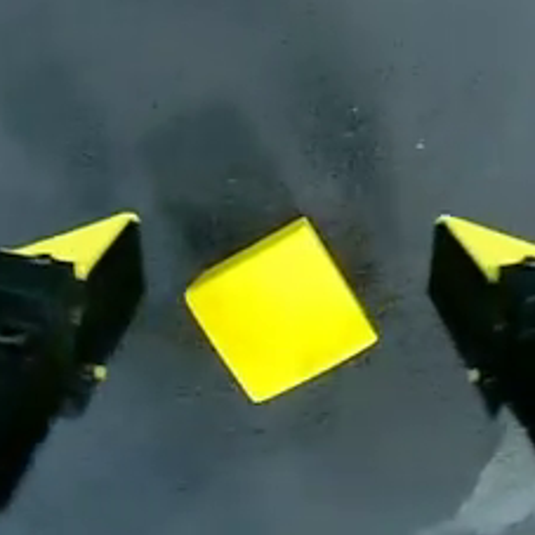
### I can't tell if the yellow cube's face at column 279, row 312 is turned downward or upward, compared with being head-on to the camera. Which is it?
down

